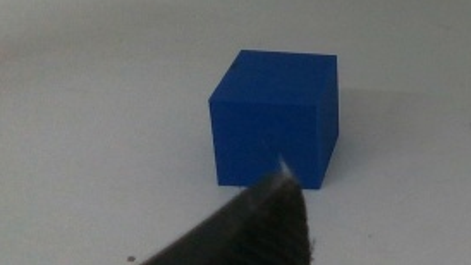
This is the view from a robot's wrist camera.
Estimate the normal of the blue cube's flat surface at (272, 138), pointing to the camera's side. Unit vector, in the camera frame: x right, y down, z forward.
(-0.27, 0.58, -0.77)

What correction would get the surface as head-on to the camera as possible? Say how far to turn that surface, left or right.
turn it 17 degrees right

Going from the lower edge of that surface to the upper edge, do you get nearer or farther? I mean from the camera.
nearer

